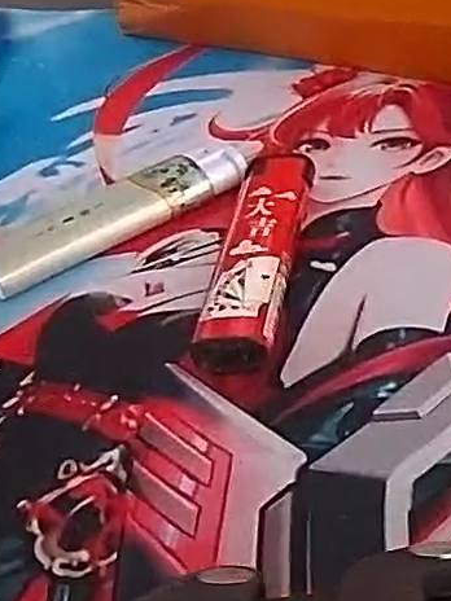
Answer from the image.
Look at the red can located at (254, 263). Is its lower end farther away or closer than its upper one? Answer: Closer
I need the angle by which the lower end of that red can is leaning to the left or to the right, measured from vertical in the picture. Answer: Left by 15°
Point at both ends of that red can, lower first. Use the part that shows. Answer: (226, 377) and (286, 150)
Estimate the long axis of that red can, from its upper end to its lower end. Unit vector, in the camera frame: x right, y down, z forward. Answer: (-0.18, 0.64, -0.75)
